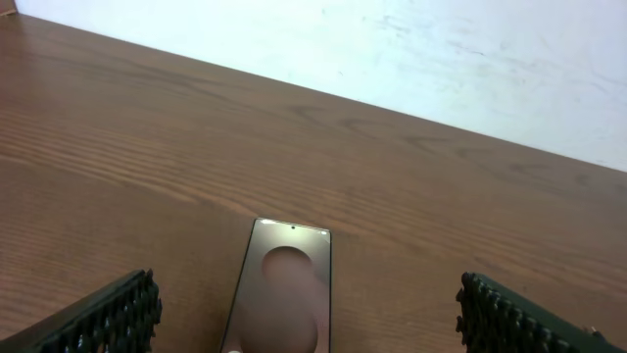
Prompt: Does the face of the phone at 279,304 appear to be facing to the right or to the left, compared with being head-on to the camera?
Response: Right.

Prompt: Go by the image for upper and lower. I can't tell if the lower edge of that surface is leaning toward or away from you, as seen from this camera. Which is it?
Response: Toward.

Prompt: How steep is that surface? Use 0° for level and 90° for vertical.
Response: 0°.

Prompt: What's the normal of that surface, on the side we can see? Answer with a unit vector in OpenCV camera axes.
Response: [0.23, -0.76, -0.60]

